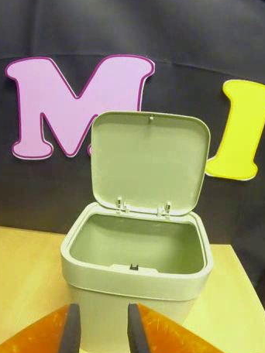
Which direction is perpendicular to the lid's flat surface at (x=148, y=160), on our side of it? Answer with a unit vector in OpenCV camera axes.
x=-0.11, y=0.33, z=-0.94
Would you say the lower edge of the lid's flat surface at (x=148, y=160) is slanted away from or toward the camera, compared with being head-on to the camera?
Away from the camera.
